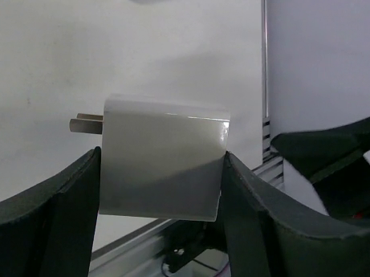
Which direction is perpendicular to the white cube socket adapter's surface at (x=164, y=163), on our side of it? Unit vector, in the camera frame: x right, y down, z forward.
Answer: (0.10, 0.26, -0.96)
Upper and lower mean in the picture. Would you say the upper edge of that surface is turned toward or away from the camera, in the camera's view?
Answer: toward
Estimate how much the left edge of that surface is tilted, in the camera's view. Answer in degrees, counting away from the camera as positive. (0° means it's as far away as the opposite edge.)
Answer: -3
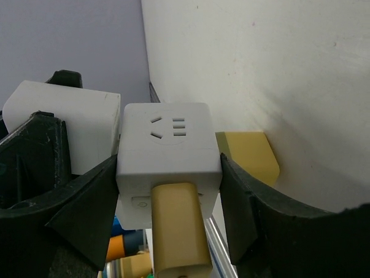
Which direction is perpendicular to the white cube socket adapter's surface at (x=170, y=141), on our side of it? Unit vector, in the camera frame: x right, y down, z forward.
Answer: (0.08, -0.66, -0.75)
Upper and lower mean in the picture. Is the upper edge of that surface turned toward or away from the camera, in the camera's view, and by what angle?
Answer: 40 deg away
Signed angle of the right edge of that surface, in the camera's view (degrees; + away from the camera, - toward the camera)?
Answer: 2
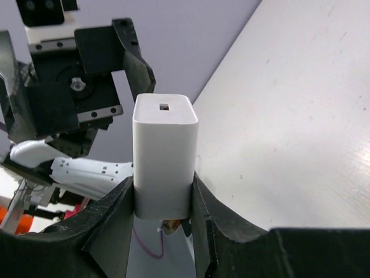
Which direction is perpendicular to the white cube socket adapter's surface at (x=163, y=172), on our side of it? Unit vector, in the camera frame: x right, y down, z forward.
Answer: (0.11, 0.38, -0.92)
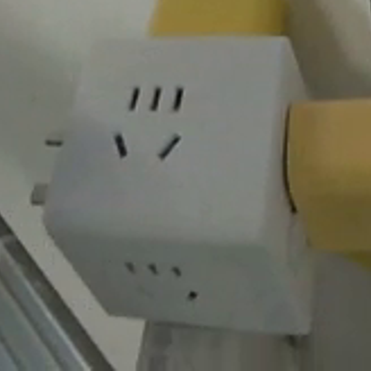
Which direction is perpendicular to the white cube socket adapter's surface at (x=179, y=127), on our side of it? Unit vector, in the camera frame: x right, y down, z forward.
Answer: (-0.25, -0.50, -0.83)
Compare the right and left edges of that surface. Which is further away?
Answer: left
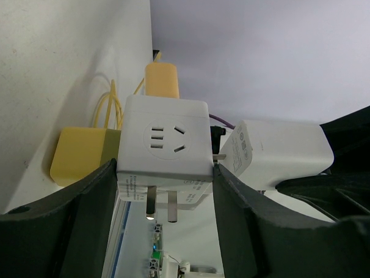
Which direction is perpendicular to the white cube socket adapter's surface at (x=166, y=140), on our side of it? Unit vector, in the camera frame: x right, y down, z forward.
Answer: (0.17, -0.52, -0.84)
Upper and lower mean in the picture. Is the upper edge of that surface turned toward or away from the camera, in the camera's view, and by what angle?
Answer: 31 deg away
